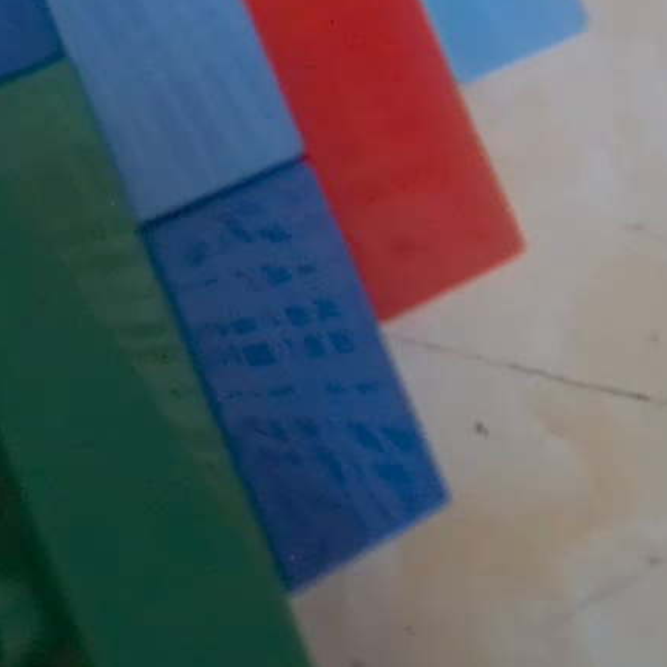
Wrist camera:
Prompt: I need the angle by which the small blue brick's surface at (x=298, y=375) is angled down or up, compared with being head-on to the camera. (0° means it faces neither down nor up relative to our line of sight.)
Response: 2° up

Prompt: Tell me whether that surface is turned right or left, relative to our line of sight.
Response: right

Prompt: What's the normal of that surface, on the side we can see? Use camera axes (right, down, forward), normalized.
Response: [0.69, -0.05, -0.72]

